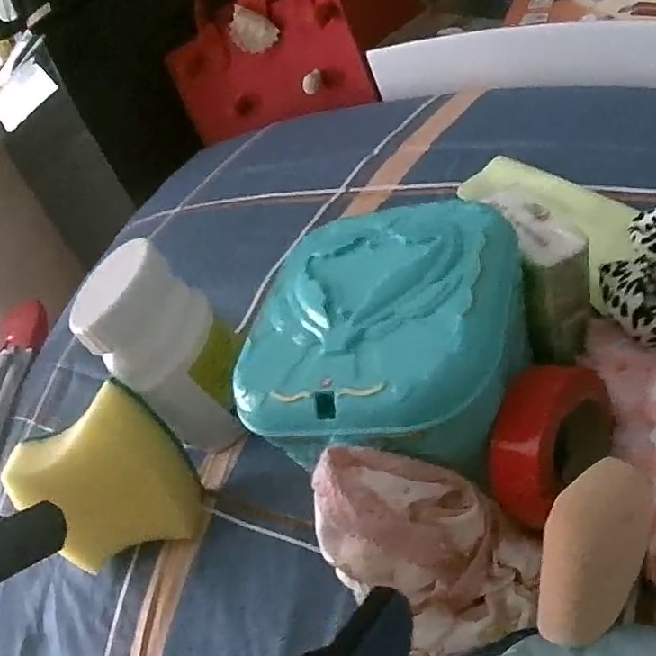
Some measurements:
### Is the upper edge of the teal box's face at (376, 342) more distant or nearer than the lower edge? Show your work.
Normal (right, down, forward): x=-0.46, y=-0.58, z=-0.67
Result: More distant.

